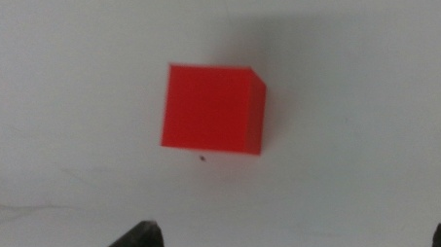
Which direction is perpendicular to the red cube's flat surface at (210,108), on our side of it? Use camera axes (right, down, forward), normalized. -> x=-0.28, y=-0.07, z=-0.96
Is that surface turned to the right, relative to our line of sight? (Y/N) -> N
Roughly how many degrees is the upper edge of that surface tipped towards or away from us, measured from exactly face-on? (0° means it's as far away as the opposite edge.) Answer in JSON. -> {"direction": "away", "degrees": 6}
